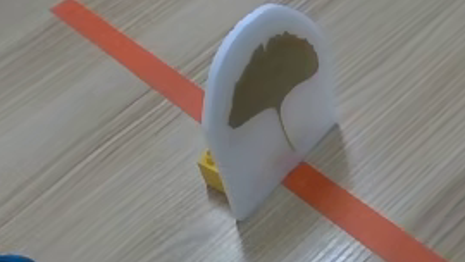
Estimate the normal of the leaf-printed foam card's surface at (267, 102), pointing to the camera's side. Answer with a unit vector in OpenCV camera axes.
[0.69, 0.37, -0.62]
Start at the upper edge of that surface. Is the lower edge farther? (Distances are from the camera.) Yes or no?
yes
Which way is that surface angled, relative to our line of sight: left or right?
right
